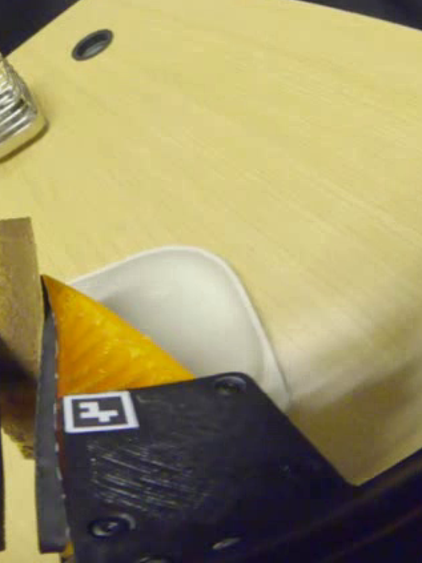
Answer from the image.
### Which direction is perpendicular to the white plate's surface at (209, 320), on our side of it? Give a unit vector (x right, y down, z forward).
x=-0.27, y=-0.33, z=-0.90

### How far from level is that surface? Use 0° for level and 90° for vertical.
1 degree

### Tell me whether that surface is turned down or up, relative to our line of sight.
up

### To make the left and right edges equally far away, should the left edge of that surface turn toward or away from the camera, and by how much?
turn it toward the camera by 16 degrees

